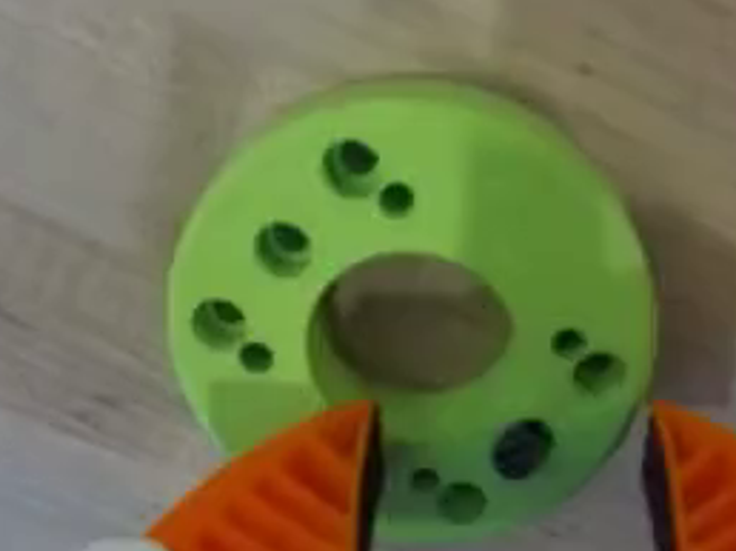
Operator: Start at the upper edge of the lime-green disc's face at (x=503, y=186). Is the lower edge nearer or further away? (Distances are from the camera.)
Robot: further away
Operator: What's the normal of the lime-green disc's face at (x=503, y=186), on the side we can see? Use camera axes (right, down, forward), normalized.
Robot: [-0.11, 0.37, -0.92]
